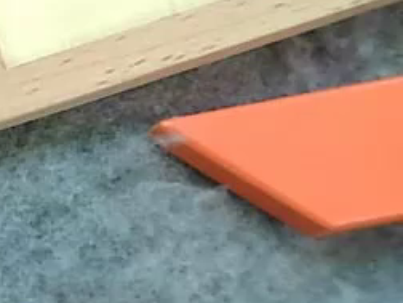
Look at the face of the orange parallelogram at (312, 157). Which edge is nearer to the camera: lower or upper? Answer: The lower edge.
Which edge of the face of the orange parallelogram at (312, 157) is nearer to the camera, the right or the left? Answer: The left edge.
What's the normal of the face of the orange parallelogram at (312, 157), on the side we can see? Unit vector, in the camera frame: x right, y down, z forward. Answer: [0.28, -0.23, -0.93]
